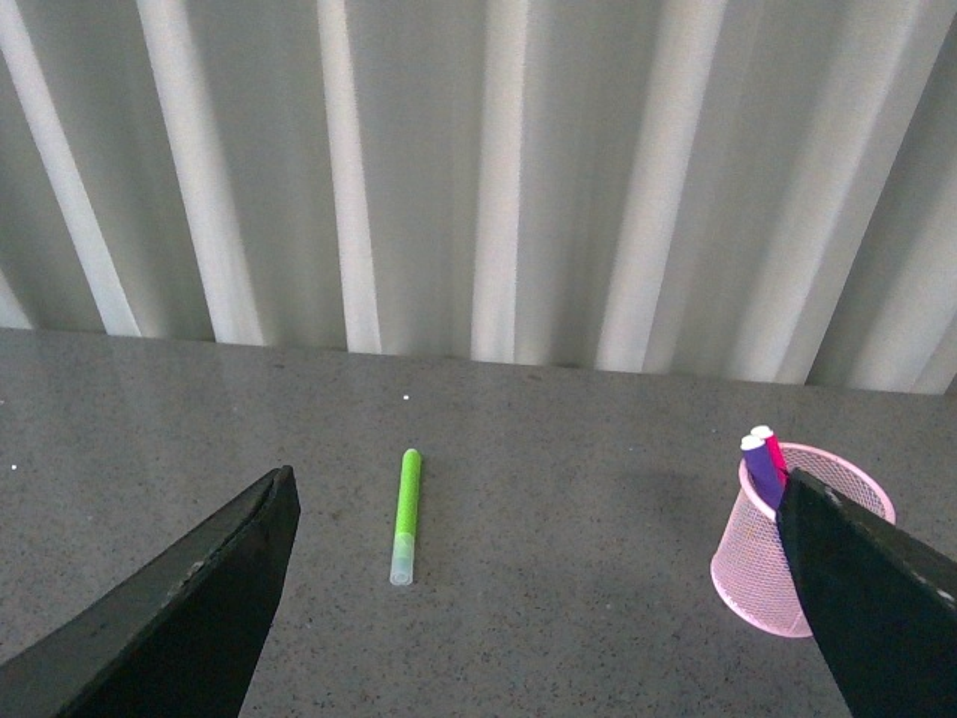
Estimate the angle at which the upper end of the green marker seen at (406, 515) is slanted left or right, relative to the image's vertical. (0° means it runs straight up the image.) right by 6°
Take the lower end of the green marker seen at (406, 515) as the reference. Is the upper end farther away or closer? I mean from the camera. farther away
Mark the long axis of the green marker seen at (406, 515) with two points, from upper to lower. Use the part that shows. (413, 449) and (399, 585)
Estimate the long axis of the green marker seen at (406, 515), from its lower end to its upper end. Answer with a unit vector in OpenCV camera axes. (-0.02, -0.52, 0.86)
